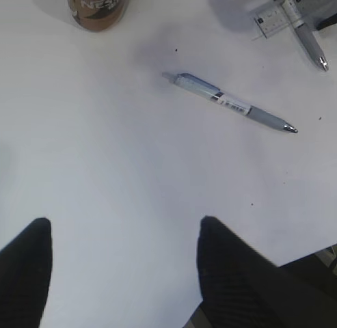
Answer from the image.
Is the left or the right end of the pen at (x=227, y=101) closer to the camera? Left.
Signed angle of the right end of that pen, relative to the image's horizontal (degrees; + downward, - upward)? 25
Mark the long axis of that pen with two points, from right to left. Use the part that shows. (x=296, y=133) and (x=164, y=71)
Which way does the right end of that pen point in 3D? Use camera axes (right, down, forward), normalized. [0.89, 0.44, 0.11]
